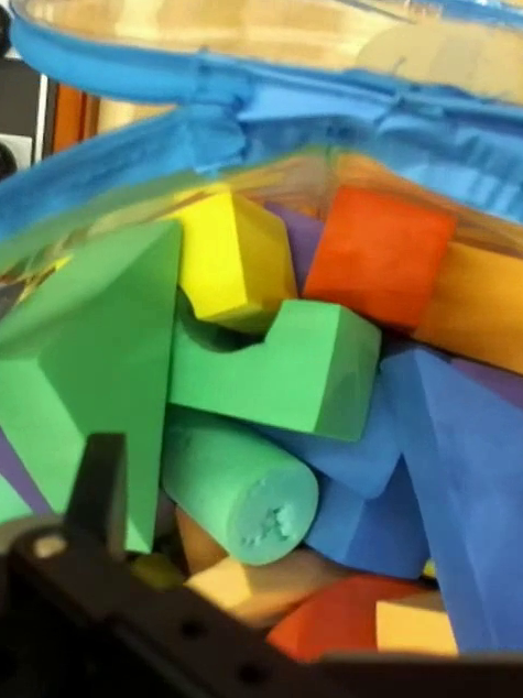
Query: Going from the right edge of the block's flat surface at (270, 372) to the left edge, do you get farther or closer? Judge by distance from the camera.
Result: farther
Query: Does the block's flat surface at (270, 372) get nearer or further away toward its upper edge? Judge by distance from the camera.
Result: further away
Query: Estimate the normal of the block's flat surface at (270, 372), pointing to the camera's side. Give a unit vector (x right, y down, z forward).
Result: [-0.52, -0.15, -0.84]
